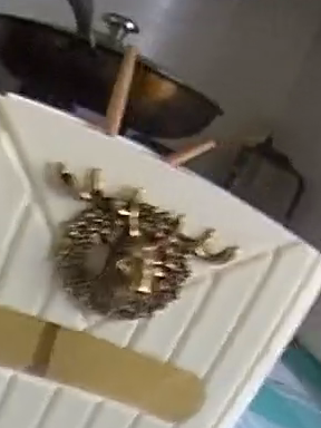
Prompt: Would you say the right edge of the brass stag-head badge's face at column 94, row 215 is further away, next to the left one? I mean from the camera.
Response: yes

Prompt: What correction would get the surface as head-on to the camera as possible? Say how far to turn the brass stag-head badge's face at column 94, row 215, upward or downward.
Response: turn it upward by 16°

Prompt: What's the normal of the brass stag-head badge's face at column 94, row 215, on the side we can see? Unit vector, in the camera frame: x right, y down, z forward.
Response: x=0.38, y=0.27, z=-0.88

